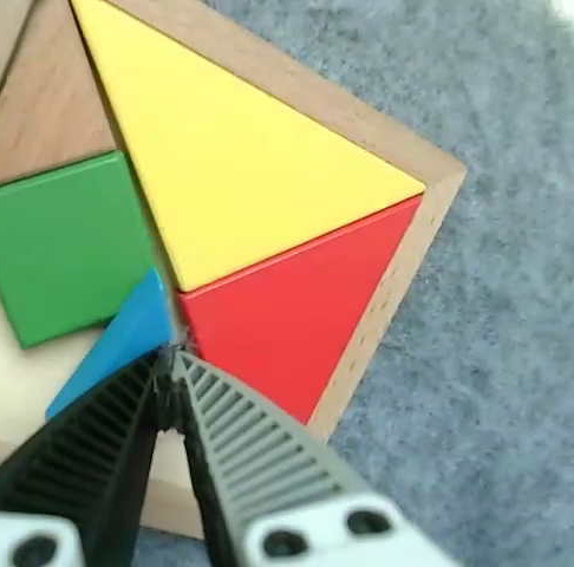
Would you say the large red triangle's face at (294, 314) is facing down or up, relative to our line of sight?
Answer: Down
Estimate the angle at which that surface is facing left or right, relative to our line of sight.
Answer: 28° right
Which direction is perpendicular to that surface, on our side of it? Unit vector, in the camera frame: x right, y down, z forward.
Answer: [0.43, 0.25, -0.87]
